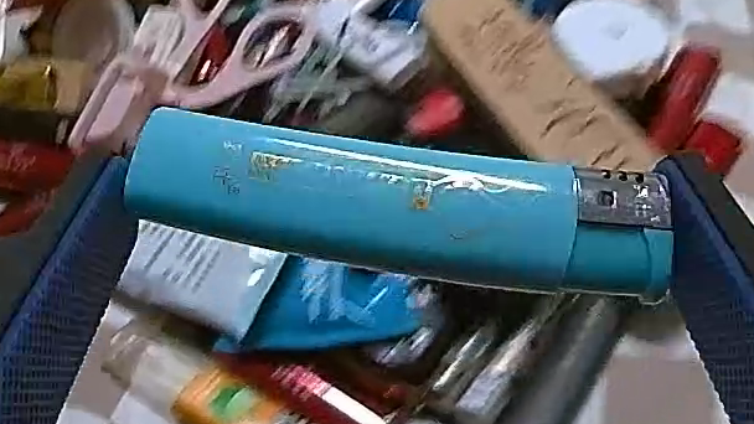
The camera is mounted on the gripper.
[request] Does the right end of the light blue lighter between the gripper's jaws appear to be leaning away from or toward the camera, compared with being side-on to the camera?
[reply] Toward.
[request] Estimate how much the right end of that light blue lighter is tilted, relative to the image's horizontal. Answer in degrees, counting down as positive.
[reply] 10
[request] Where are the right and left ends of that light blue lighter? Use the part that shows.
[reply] [675, 244] and [130, 152]
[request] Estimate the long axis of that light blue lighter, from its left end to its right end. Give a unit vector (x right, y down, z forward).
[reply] [0.97, 0.17, -0.16]
